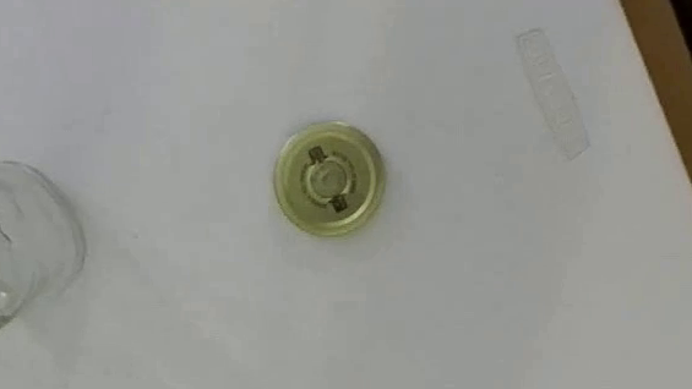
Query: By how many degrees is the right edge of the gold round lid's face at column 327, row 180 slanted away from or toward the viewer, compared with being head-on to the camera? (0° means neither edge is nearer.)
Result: 0 degrees
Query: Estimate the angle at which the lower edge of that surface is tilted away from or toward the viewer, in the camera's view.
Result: Away from the viewer by 3 degrees
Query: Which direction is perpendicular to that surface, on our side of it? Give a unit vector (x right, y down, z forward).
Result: x=0.01, y=0.06, z=-1.00
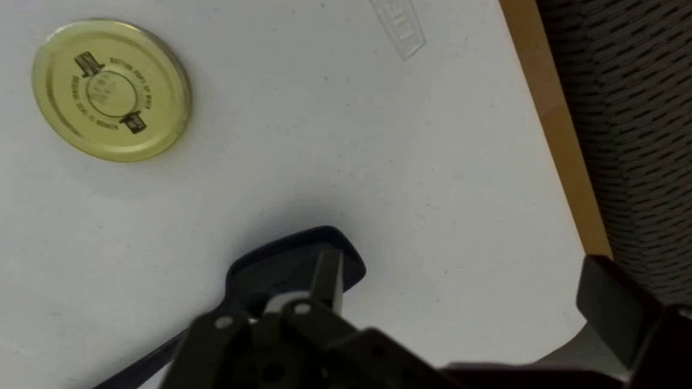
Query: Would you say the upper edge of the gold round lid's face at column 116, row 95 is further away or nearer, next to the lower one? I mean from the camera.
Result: Nearer
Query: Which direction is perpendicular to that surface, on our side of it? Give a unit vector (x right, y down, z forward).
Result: x=0.16, y=0.36, z=-0.92
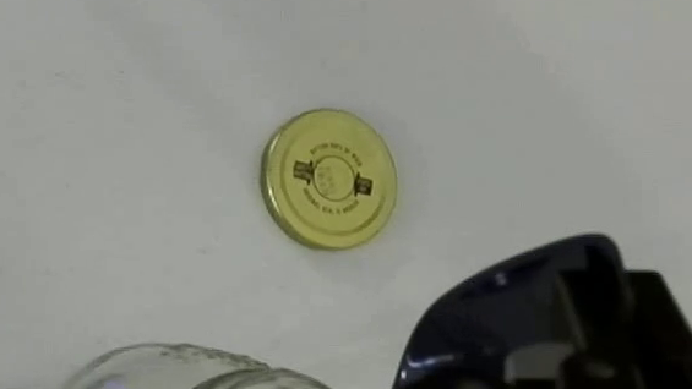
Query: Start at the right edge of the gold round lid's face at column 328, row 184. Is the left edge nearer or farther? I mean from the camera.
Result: Nearer
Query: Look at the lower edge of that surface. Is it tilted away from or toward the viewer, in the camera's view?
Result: Toward the viewer
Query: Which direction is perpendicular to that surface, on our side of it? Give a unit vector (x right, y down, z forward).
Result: x=0.44, y=-0.20, z=-0.88
